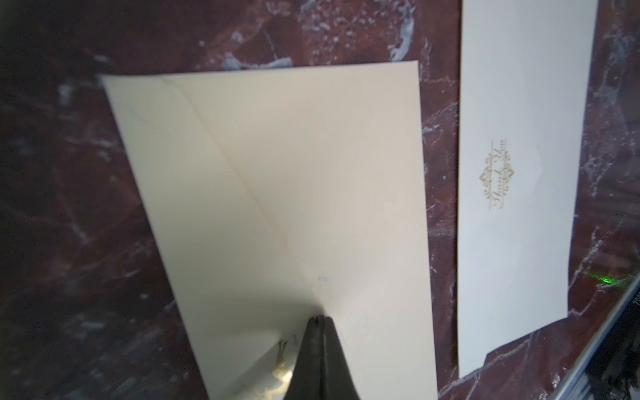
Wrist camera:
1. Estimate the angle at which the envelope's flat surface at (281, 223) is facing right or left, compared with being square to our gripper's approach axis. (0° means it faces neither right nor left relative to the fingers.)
21° right
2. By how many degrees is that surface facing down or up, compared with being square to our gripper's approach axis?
18° up
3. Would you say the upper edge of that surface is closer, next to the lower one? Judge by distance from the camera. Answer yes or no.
yes
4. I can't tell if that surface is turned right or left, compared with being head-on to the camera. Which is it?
right
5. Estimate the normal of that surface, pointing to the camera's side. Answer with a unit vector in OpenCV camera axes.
(0.35, 0.15, -0.92)
